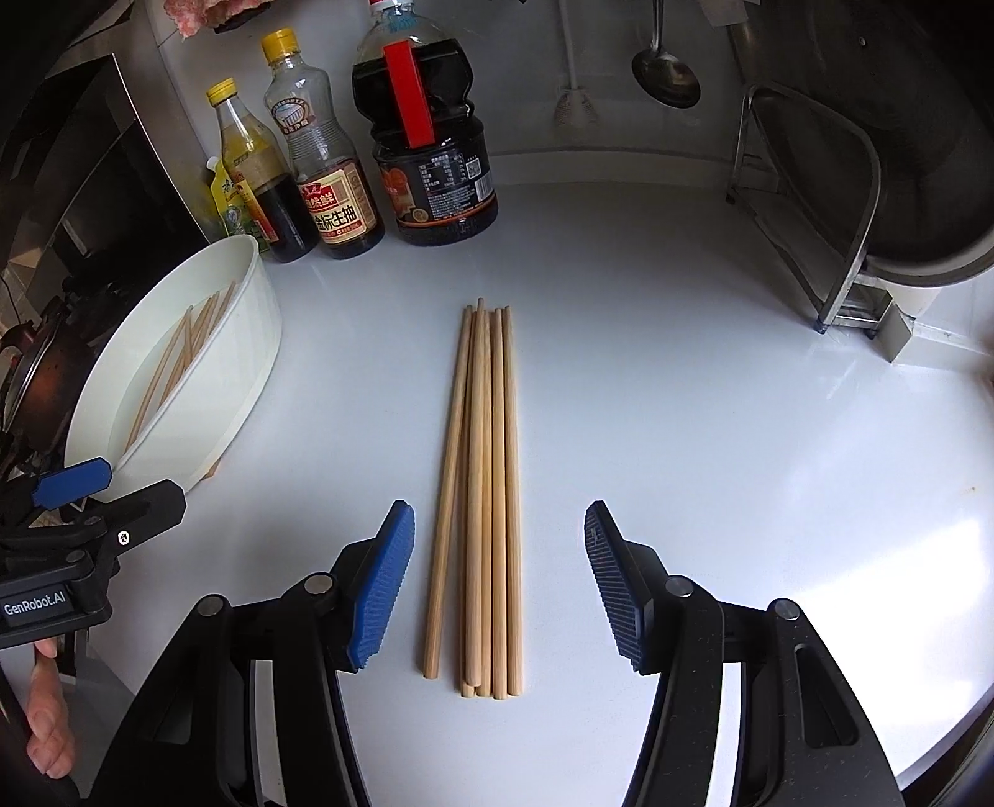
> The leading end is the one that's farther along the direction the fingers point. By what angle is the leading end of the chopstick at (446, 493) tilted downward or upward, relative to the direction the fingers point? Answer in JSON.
{"direction": "up", "degrees": 44}
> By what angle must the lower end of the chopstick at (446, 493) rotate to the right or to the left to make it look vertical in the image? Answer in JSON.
{"turn": "right", "degrees": 6}
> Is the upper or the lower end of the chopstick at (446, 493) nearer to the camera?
Lower
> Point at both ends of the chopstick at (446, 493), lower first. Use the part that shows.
(430, 678) and (471, 306)
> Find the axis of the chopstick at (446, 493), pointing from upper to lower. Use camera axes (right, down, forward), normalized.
(-0.05, 0.83, -0.55)
